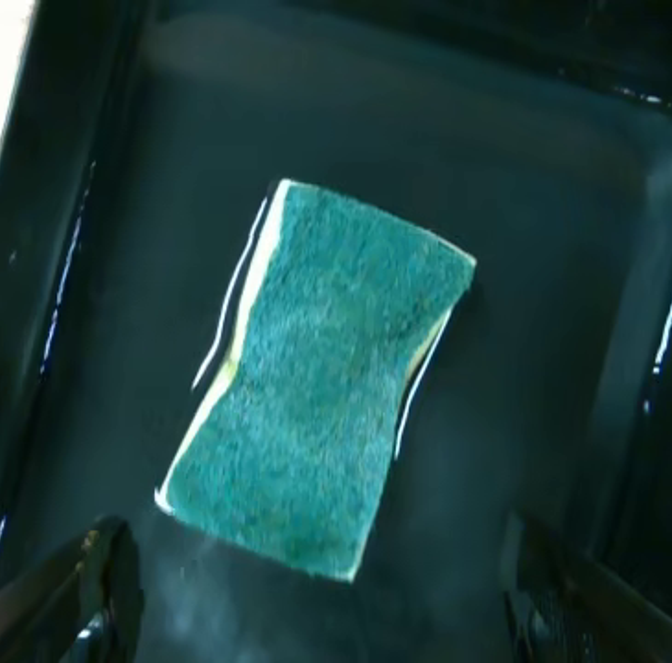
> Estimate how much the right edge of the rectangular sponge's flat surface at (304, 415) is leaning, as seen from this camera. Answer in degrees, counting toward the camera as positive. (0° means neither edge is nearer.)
0
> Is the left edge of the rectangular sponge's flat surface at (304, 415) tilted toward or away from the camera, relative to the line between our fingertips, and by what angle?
Toward by 2°
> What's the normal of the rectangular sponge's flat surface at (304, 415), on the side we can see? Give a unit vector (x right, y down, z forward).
[0.06, 0.00, -1.00]
